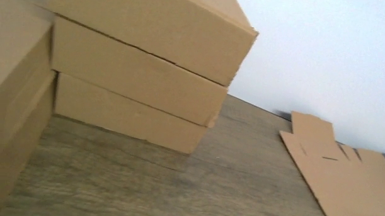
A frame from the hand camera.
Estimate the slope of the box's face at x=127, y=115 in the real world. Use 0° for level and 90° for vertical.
88°

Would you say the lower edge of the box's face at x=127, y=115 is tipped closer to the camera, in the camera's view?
no

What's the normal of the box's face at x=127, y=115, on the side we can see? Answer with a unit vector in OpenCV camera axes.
[0.00, 0.62, -0.78]

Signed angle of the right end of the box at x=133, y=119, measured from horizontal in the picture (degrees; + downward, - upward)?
20

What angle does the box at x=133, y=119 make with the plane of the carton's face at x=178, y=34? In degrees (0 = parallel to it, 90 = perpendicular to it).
1°

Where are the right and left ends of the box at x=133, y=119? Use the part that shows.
x=201, y=144 and x=53, y=91

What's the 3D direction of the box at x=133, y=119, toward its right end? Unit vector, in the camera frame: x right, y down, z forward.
[0.89, 0.36, 0.29]

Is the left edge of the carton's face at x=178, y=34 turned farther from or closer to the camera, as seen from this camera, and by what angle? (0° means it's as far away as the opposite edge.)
4° farther

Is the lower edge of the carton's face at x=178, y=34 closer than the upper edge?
no

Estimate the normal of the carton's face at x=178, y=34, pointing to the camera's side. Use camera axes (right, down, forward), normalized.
[-0.01, 0.60, -0.80]

